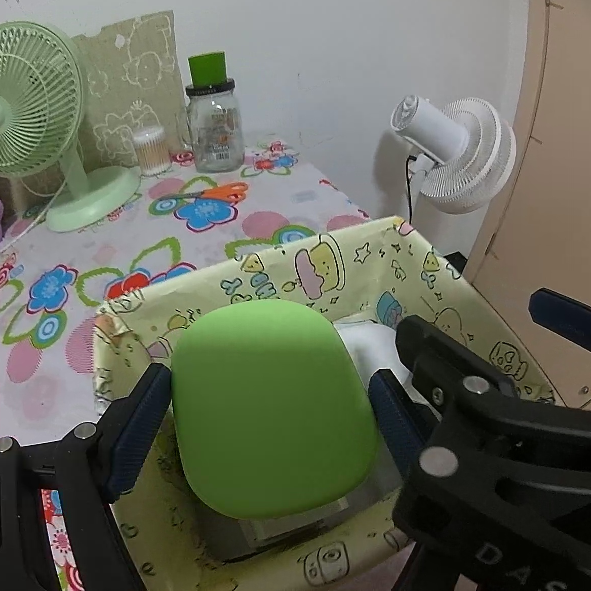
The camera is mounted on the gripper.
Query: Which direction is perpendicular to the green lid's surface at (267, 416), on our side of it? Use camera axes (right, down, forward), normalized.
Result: [0.07, -0.54, -0.84]
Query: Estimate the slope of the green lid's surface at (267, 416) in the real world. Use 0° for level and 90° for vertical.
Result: 9 degrees
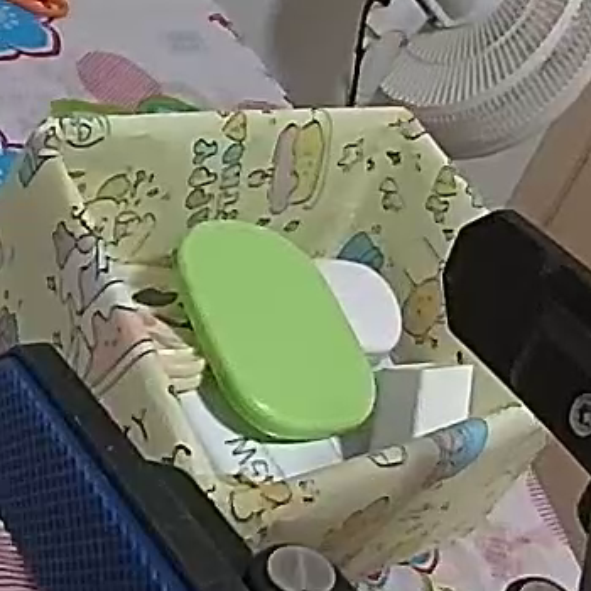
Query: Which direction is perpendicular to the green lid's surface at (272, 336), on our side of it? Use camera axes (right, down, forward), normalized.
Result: [0.55, -0.64, -0.54]
